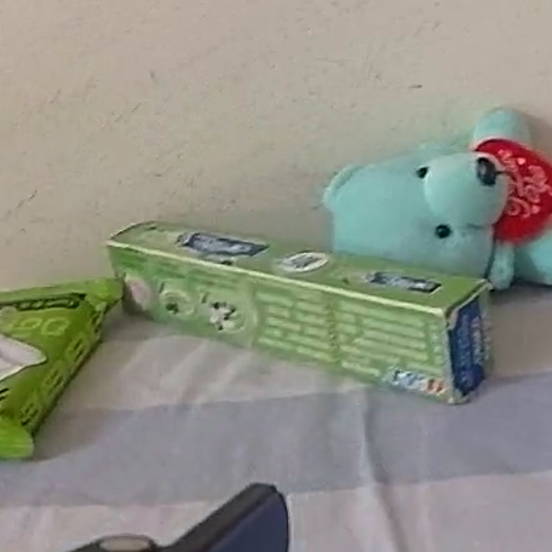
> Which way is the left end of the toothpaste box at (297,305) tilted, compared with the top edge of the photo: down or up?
up
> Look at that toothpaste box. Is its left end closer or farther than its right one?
farther
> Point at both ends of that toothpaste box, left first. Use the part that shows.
(105,253) and (491,355)
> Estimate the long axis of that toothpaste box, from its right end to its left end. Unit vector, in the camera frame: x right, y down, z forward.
[-0.73, -0.18, 0.66]
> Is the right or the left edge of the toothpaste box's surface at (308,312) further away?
the left edge
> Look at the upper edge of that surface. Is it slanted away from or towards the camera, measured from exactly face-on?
towards the camera
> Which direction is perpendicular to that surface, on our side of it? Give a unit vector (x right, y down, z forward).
[-0.67, 0.38, -0.64]
